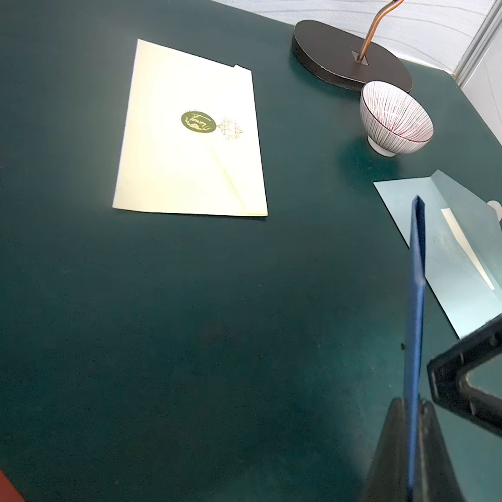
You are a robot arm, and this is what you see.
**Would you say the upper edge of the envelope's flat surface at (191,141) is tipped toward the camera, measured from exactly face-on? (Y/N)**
N

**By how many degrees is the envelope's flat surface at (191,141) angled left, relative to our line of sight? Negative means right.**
-2

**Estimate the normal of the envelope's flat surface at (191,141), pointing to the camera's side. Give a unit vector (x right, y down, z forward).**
(0.08, -0.53, -0.84)

